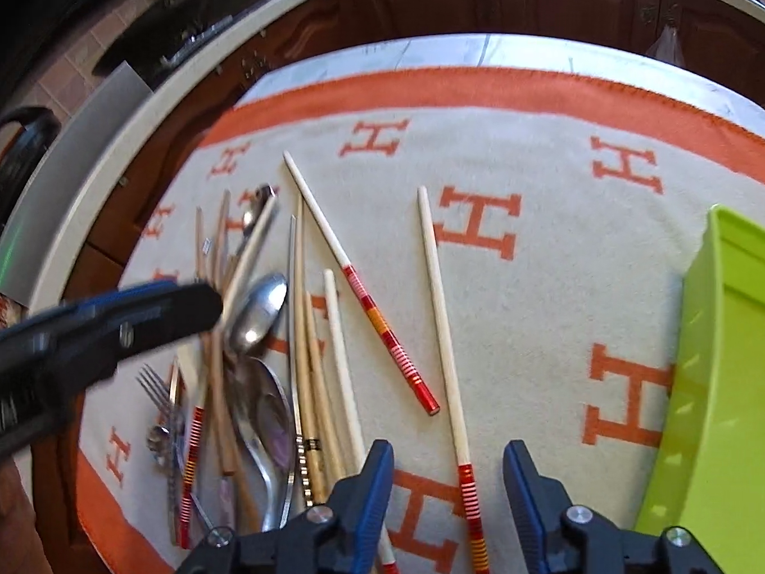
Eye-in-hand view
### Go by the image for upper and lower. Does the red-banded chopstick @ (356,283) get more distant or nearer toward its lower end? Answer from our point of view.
Nearer

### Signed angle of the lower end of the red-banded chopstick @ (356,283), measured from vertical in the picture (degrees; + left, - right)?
-30

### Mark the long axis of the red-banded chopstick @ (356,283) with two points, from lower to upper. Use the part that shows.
(435,414) and (284,152)

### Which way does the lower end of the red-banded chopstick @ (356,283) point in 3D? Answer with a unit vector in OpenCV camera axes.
[0.44, 0.70, -0.56]

